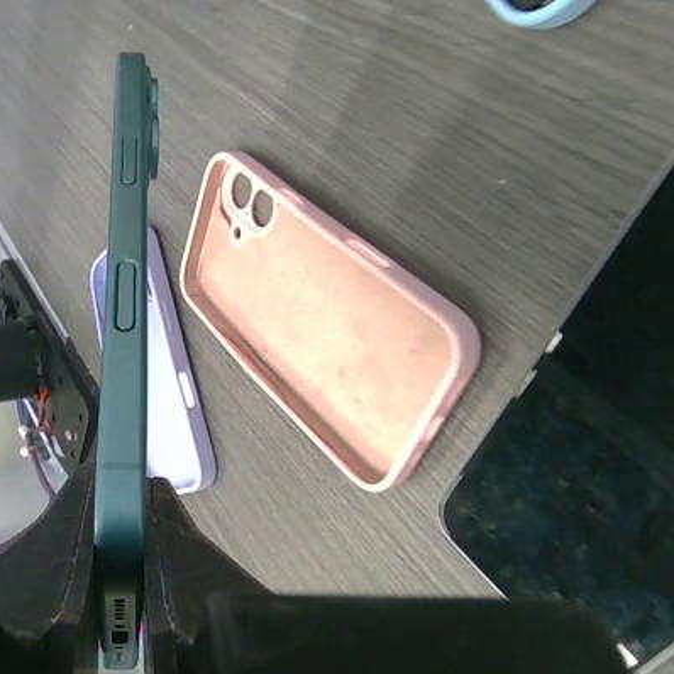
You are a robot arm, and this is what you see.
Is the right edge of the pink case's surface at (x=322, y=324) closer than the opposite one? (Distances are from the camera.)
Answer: Yep.
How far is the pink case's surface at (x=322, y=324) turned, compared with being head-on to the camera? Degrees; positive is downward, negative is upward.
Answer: 8
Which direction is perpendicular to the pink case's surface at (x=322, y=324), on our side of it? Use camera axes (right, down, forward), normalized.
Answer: (-0.71, 0.10, -0.70)
